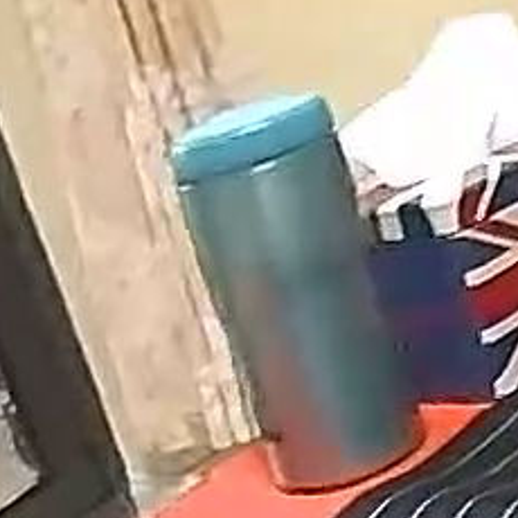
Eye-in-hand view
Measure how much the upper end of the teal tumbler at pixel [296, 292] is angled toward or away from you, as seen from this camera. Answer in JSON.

{"direction": "toward", "degrees": 14}

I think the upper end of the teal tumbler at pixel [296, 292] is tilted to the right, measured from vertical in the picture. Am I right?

no

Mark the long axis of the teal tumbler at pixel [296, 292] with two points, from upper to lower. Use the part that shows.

[246, 104] and [350, 481]

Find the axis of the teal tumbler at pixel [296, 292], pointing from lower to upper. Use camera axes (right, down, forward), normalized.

x=-0.28, y=-0.94, z=-0.20

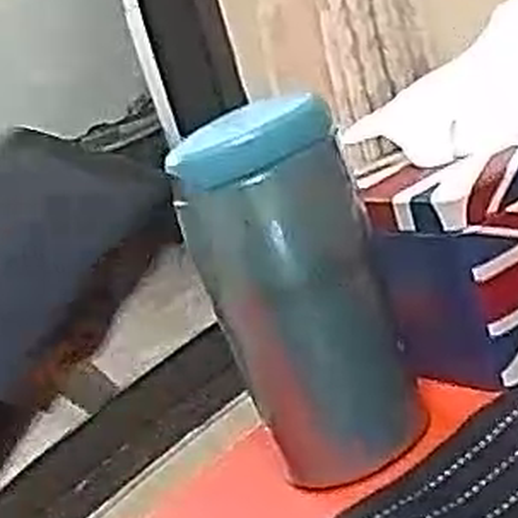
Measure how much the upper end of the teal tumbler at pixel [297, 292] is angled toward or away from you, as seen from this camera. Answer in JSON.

{"direction": "toward", "degrees": 20}

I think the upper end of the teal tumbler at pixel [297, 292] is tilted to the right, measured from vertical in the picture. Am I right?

no

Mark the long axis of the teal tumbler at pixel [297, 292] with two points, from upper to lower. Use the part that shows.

[235, 110] and [367, 476]

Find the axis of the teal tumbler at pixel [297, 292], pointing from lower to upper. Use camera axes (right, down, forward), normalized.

x=-0.37, y=-0.88, z=-0.29

